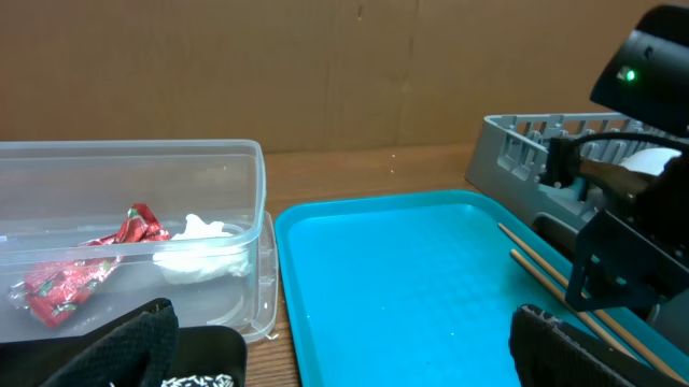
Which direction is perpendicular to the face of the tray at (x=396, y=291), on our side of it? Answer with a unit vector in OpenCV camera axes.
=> [0.06, -0.87, -0.50]
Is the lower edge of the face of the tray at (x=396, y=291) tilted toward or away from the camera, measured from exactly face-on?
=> toward
